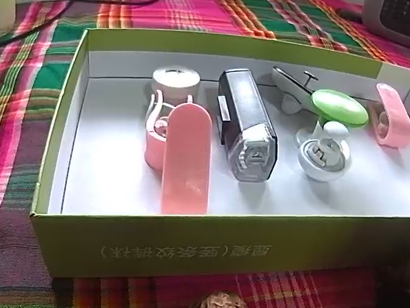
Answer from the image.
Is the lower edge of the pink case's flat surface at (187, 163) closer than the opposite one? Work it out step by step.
Normal (right, down, forward): [0.20, -0.20, -0.96]
Result: yes
